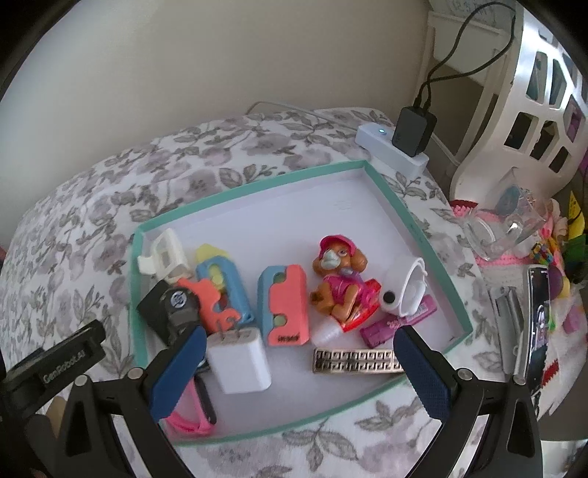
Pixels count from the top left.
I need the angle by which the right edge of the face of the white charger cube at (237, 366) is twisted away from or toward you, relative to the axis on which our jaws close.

7° away from me

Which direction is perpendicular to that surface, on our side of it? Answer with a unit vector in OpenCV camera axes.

x=0.11, y=-0.03, z=-0.99

